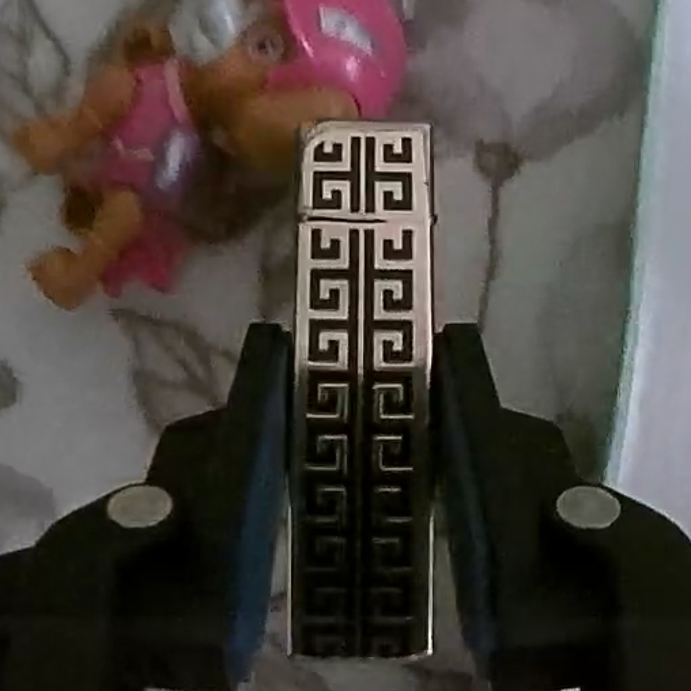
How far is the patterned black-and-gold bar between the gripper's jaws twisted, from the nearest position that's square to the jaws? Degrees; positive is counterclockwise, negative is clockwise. -2
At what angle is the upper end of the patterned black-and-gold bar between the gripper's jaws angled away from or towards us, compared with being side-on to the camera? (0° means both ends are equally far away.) away from us by 3 deg
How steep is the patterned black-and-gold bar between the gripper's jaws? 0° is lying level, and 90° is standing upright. 2 deg
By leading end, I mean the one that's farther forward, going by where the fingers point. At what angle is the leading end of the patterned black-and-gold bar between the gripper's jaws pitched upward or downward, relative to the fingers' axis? upward by 54 deg
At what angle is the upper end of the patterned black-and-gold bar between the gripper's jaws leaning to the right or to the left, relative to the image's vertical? to the right by 2 deg
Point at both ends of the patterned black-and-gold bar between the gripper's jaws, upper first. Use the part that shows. (x=373, y=122) and (x=355, y=657)
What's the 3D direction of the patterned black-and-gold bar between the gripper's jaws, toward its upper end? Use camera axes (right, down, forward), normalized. (0.04, -0.99, 0.11)
